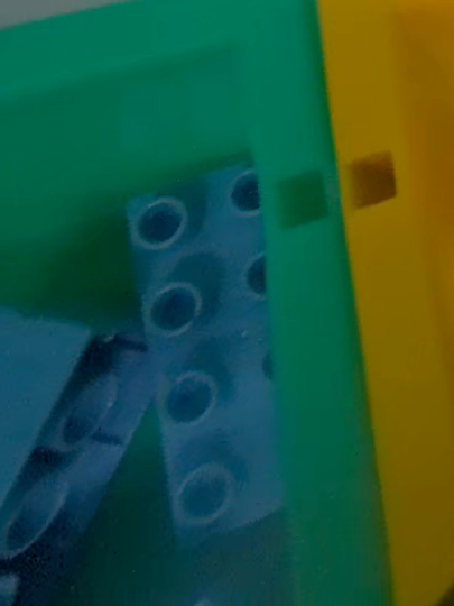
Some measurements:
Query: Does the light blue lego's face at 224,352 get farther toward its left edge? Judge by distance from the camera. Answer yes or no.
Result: Yes.
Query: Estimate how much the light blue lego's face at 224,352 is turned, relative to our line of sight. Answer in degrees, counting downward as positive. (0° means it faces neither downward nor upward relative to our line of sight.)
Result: 3
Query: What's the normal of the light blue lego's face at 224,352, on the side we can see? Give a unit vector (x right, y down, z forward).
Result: x=-0.46, y=-0.01, z=-0.89
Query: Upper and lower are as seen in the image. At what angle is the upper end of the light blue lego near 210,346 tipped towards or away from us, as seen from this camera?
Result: Away by 5 degrees.
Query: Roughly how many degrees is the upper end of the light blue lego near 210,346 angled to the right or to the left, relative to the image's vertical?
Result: Left by 6 degrees.
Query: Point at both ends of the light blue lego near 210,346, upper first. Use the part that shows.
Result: 193,174 and 230,532
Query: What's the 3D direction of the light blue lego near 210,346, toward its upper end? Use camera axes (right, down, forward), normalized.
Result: x=-0.19, y=-0.98, z=0.11
